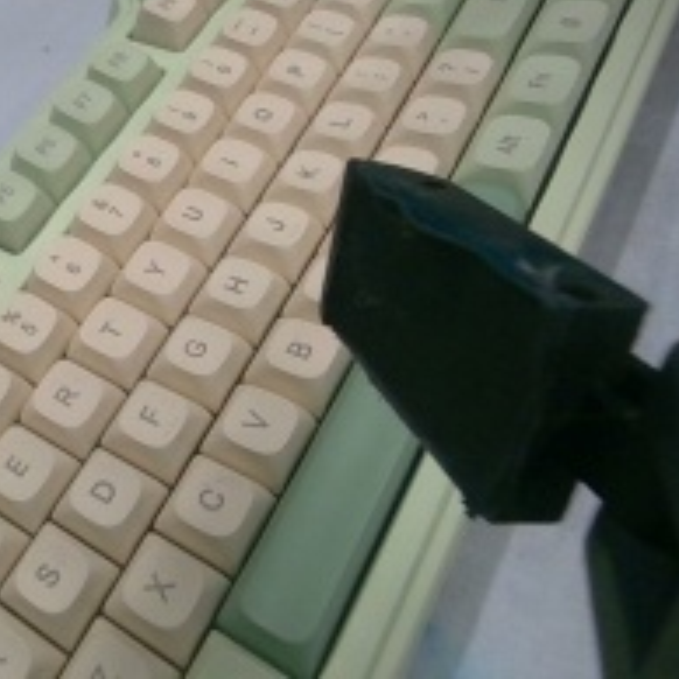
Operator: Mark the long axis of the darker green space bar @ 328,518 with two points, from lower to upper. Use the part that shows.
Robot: 261,657 and 392,384
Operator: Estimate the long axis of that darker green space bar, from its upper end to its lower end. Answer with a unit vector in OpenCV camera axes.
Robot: (-0.39, 0.77, -0.50)
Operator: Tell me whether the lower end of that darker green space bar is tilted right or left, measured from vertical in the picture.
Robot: Left
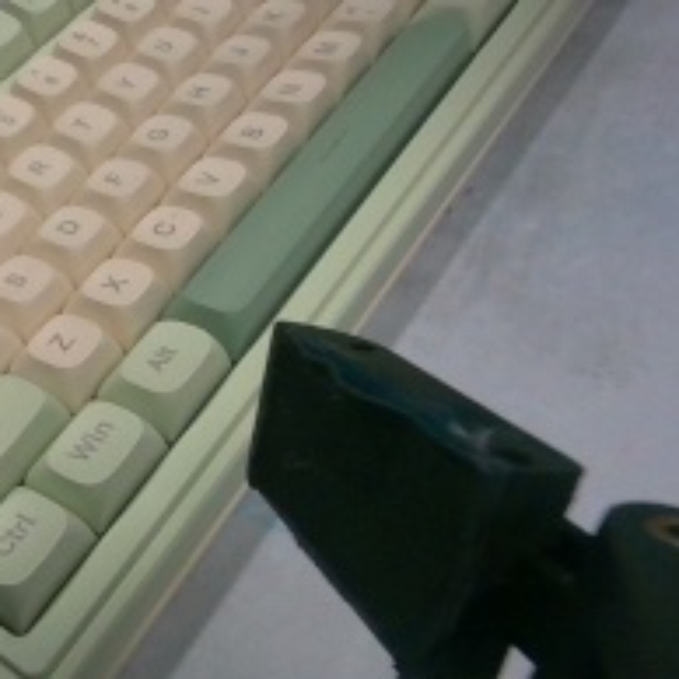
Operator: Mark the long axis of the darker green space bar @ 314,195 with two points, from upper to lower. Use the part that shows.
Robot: 460,16 and 198,340
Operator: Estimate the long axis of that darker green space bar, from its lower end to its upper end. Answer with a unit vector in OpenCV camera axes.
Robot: (0.41, -0.65, 0.65)
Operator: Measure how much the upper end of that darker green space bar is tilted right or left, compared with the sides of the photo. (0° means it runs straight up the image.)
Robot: Right by 39 degrees
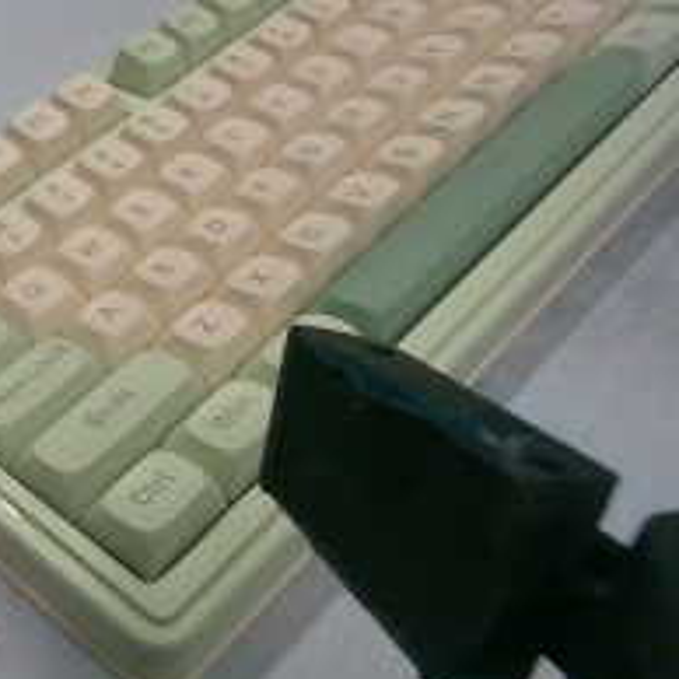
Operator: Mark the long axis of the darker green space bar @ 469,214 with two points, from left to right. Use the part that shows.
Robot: 340,333 and 638,61
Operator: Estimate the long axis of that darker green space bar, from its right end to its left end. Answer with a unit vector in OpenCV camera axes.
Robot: (-0.52, 0.54, -0.66)
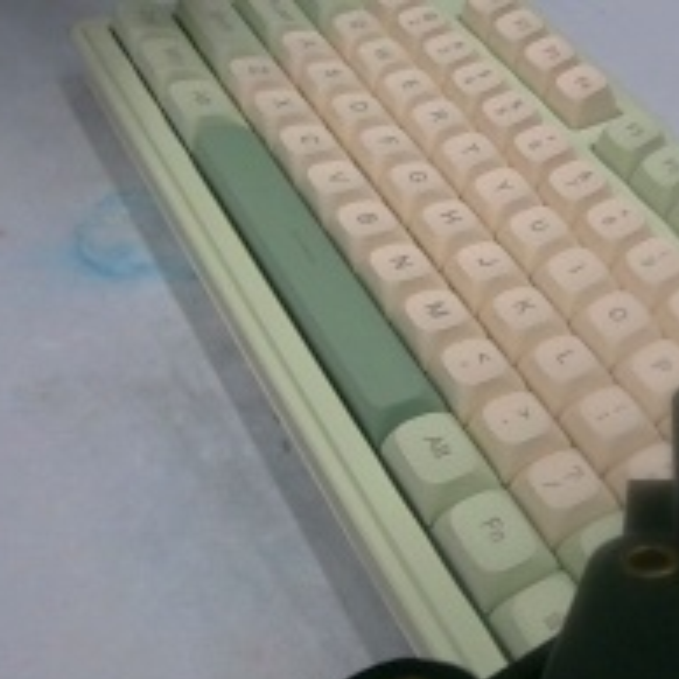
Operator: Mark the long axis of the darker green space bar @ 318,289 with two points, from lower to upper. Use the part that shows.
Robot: 408,429 and 214,126
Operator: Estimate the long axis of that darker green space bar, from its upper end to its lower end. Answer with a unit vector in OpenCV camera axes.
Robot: (0.37, 0.65, -0.66)
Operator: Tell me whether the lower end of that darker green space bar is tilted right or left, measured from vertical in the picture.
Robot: Right
